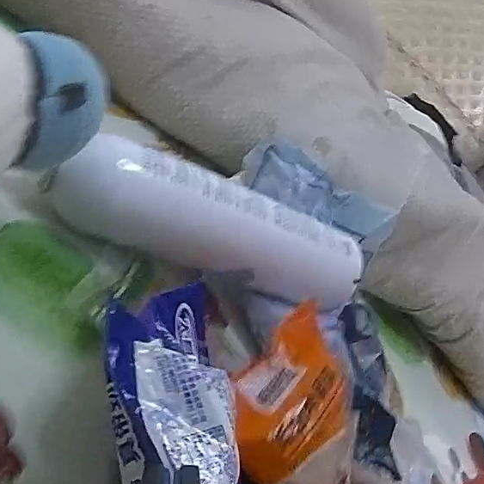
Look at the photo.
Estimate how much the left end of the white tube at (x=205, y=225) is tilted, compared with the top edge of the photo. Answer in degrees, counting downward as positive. -19
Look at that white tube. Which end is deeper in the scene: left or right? The right end
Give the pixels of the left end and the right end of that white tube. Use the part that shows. (x=50, y=173) and (x=358, y=281)
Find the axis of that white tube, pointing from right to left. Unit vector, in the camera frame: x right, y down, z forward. (-0.80, -0.28, -0.53)
